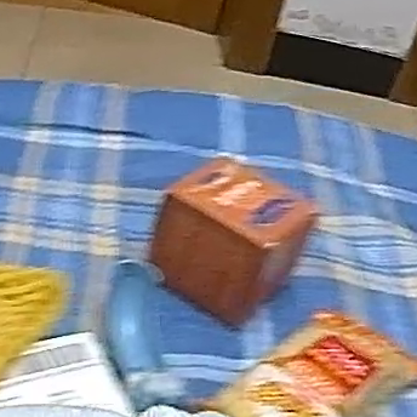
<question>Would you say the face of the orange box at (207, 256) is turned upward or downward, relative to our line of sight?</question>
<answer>Down</answer>
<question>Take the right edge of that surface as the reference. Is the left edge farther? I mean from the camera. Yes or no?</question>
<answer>Yes</answer>
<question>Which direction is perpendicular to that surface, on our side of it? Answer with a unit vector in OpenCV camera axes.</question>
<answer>(-0.52, 0.35, -0.78)</answer>
